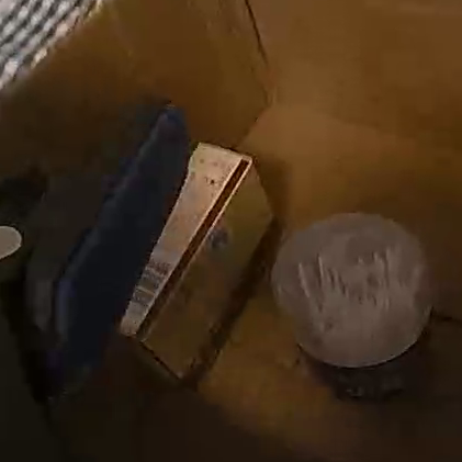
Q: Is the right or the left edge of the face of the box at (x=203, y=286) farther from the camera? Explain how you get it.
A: Normal (right, down, forward): (0.85, 0.30, -0.44)
Result: right
